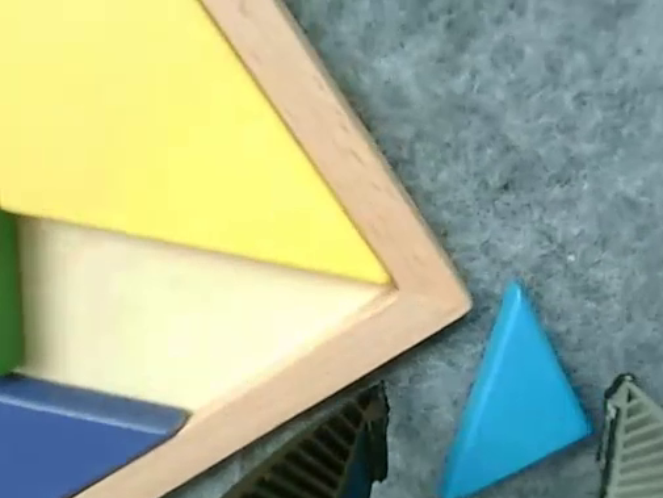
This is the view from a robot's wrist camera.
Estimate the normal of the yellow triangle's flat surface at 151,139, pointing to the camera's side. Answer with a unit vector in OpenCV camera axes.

x=-0.15, y=0.26, z=-0.95

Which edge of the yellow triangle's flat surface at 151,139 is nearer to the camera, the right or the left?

Right

